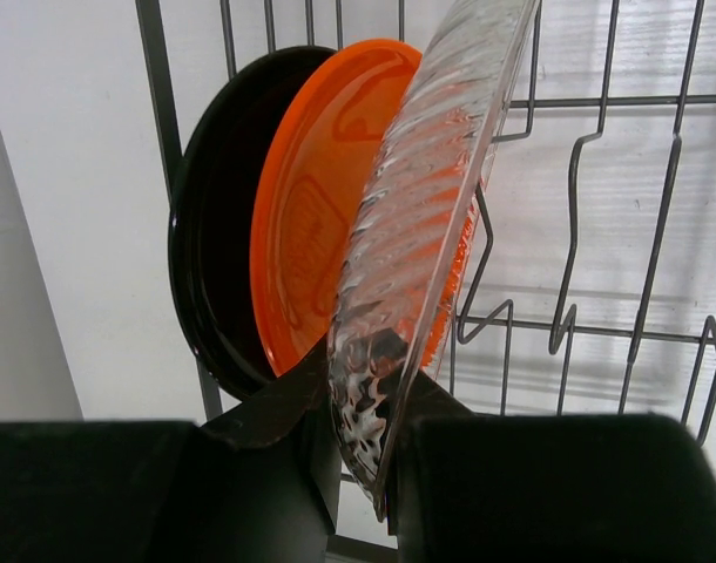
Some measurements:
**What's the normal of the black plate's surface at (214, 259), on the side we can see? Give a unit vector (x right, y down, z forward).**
(0.57, 0.20, -0.80)

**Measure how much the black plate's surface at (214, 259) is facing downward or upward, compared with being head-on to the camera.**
10° down

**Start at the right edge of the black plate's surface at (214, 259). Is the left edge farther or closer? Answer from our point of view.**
closer

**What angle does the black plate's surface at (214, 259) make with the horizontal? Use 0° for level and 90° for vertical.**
54°

